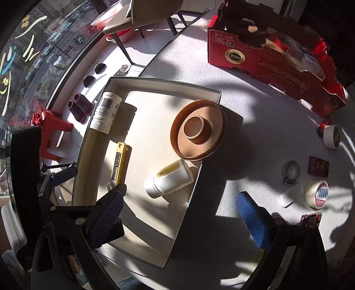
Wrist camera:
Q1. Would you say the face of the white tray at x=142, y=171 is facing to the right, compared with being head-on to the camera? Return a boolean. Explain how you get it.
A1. Normal (right, down, forward): [-0.16, -0.16, -0.97]
Result: False

